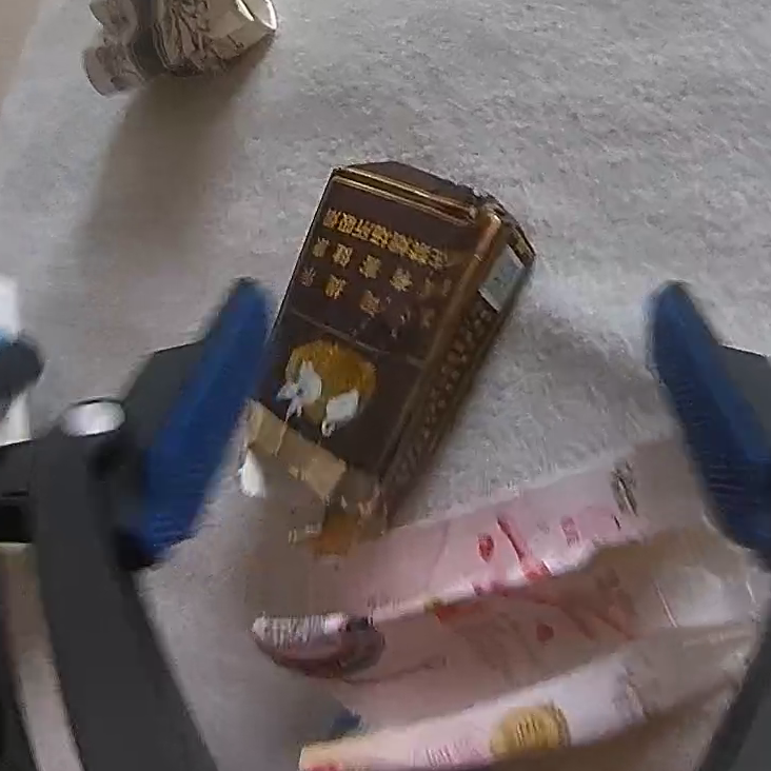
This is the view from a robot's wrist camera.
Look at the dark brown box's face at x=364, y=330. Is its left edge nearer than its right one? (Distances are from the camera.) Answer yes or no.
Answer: No.
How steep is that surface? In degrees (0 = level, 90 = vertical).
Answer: 2 degrees.
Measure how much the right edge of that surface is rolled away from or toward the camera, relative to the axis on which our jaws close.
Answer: Toward the camera by 24 degrees.
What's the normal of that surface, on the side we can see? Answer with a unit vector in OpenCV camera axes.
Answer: x=-0.50, y=-0.05, z=-0.86
